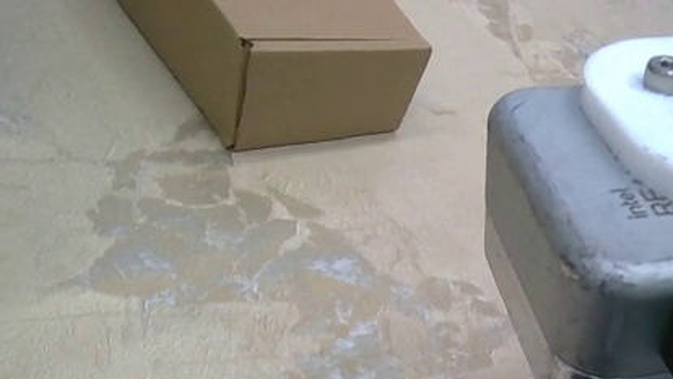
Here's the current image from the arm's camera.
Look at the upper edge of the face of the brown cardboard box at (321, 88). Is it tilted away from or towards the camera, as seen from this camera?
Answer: Towards the camera.
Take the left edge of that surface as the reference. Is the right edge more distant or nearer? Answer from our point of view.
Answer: More distant.
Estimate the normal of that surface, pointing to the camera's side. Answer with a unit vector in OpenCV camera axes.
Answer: x=0.48, y=0.71, z=-0.52
